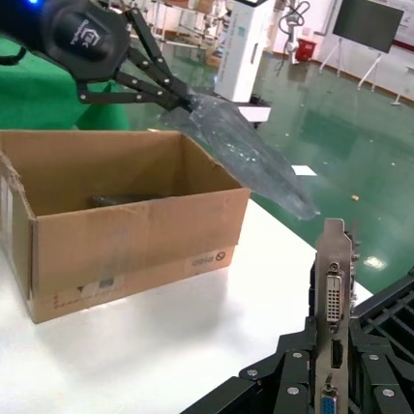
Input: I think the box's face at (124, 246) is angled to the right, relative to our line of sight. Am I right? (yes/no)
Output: yes
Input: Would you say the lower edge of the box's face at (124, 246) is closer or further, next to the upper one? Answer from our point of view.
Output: further
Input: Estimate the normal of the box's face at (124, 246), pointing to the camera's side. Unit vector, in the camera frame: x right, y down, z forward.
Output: [0.52, 0.50, -0.69]
